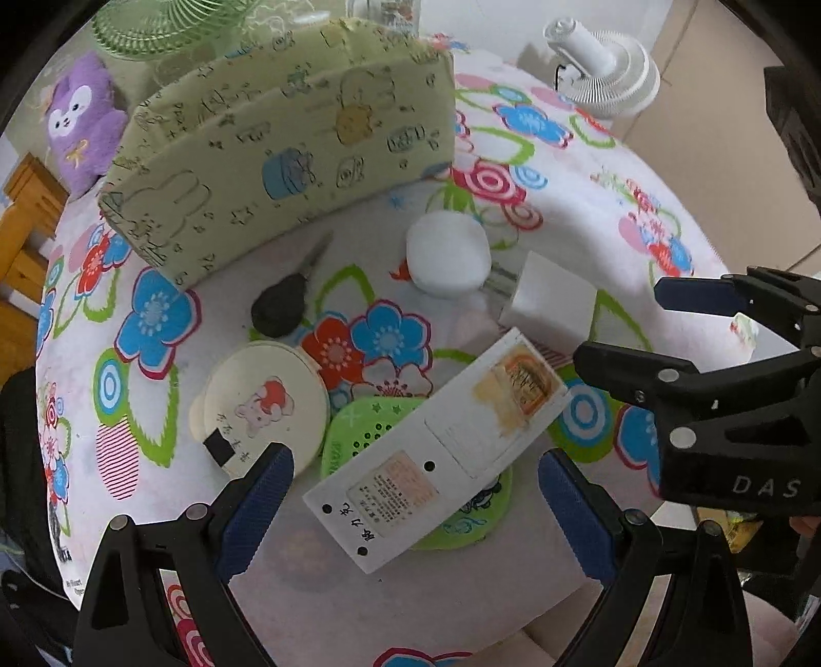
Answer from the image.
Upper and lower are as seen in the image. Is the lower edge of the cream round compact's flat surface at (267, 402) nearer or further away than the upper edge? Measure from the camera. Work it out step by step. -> Normal (right, down, forward): x=0.02, y=-0.36, z=-0.93
Result: nearer
